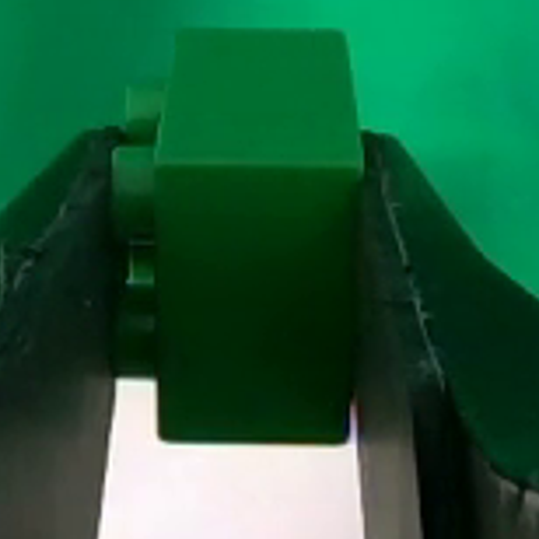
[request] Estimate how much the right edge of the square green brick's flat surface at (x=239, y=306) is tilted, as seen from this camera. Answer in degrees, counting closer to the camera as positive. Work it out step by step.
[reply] Normal (right, down, forward): (-0.01, 0.50, -0.87)
Result: 2
